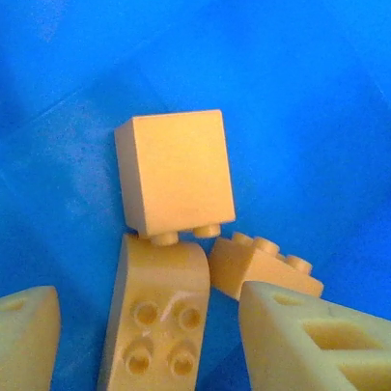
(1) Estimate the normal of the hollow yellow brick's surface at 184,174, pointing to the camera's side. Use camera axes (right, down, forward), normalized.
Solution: (0.37, 0.03, -0.93)
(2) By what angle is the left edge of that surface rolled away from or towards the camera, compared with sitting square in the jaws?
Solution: Towards by 15 deg.
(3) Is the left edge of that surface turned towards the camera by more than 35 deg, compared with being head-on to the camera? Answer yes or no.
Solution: No.
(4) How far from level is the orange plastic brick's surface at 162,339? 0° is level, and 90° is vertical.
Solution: 4 deg.
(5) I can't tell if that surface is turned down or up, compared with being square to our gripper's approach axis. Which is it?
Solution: Up.
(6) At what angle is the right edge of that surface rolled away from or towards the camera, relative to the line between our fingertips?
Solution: Away by 13 deg.
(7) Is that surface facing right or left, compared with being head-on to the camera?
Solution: Right.
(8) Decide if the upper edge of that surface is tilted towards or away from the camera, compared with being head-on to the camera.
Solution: Towards.
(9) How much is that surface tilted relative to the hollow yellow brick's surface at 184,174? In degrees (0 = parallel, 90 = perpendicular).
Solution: 3 deg.
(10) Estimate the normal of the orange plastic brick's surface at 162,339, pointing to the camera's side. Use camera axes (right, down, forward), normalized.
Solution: (0.35, 0.08, -0.93)
